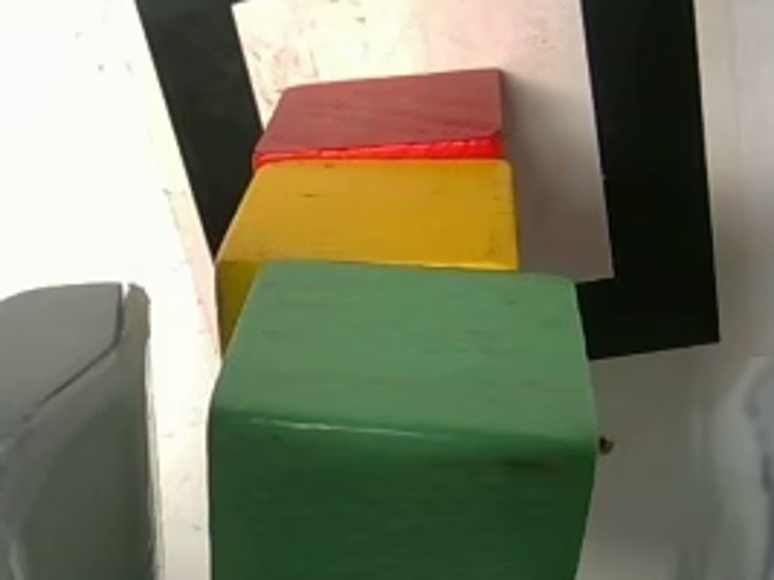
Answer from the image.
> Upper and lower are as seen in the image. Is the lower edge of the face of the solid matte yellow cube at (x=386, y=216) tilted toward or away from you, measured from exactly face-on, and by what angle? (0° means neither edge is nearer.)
Toward by 66°
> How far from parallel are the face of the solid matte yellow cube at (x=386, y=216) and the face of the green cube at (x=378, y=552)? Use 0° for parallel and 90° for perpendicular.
79°
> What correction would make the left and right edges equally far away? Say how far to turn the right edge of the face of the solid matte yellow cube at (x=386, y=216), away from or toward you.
Turn it away from me by 4°
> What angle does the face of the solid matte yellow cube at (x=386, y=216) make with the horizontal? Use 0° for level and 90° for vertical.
88°
